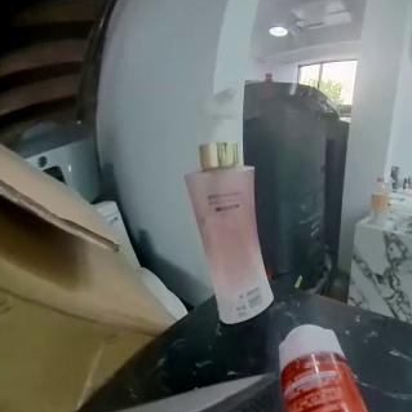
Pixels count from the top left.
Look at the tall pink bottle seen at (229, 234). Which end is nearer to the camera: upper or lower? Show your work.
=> Ends: upper (218, 142); lower (250, 318)
Axis, lower to upper (right, down, forward): (-0.17, -0.98, -0.14)
Result: The upper end.
